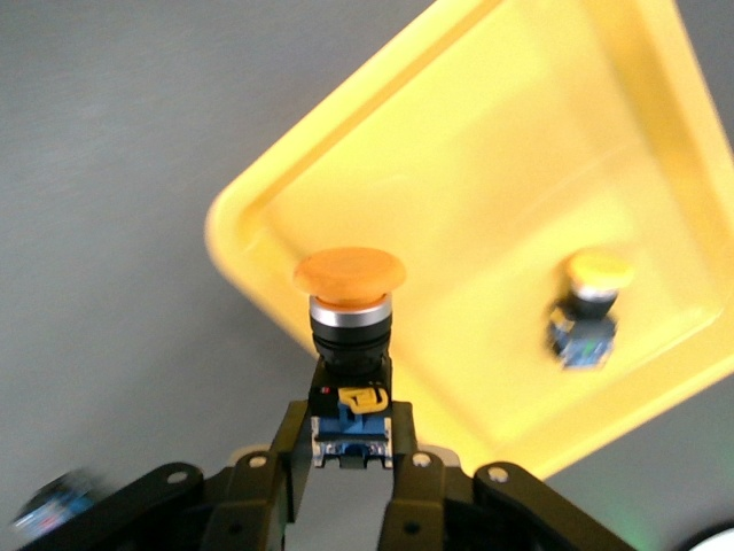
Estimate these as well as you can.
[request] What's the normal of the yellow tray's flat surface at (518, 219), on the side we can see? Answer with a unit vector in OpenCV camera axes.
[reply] x=0.08, y=0.45, z=-0.89
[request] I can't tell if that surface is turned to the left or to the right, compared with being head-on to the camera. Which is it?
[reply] to the right
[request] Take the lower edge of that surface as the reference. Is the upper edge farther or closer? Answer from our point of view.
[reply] closer
